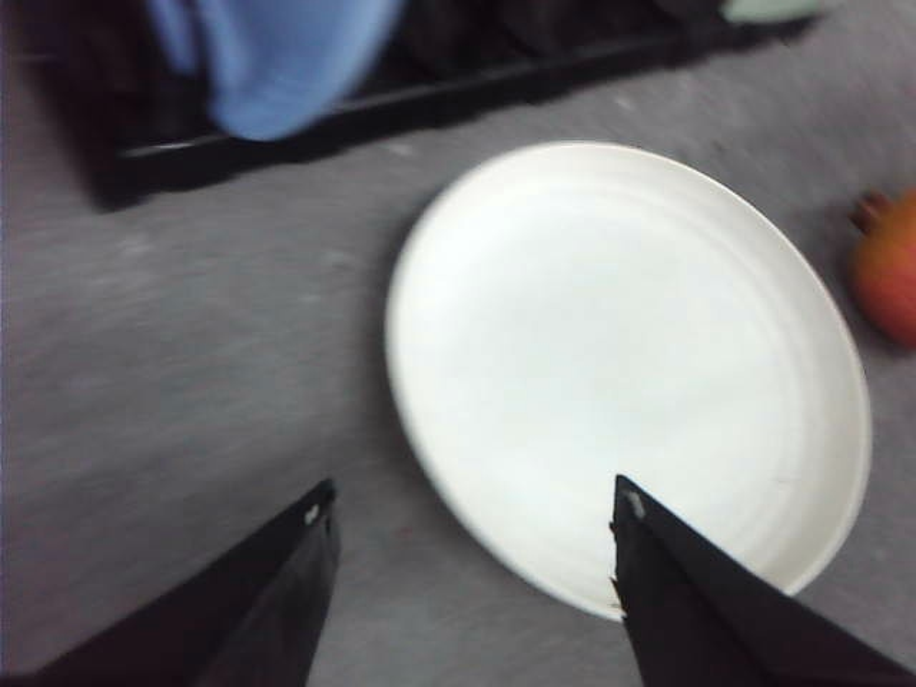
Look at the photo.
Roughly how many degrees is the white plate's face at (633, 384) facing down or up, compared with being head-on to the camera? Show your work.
Normal (right, down, forward): x=0.21, y=-0.38, z=-0.90
Result: 21 deg up
